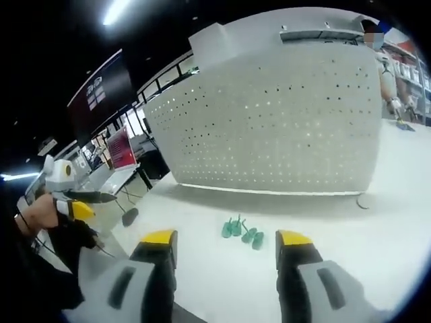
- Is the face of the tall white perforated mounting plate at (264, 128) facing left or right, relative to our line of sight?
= Left
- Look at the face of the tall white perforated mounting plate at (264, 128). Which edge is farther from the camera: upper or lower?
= Lower
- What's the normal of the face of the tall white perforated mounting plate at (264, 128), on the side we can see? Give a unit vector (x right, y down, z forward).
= [-0.48, 0.53, -0.70]
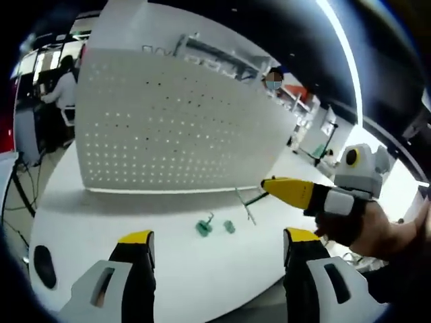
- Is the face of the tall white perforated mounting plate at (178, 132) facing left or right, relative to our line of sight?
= Right
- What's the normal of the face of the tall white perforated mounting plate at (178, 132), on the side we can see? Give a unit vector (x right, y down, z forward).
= [0.42, 0.56, -0.71]
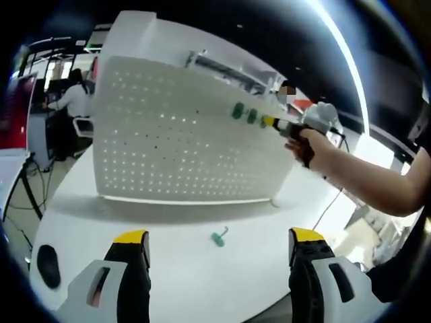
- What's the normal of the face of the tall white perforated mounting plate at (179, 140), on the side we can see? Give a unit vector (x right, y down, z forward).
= [0.37, 0.46, -0.80]
